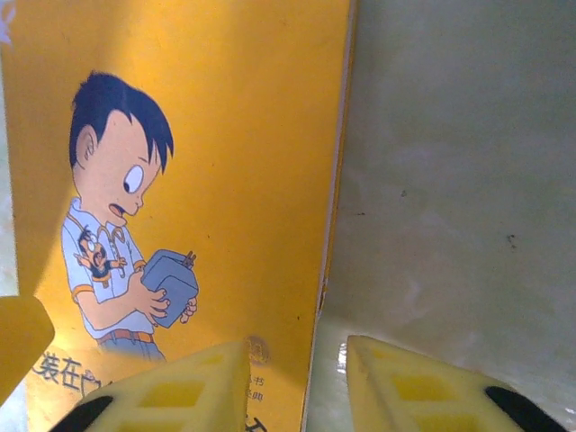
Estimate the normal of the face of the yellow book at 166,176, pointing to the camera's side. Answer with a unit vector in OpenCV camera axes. (-0.39, 0.14, -0.91)
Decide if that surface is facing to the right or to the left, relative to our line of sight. Left.
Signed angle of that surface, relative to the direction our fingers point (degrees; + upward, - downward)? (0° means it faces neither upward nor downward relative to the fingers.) 16
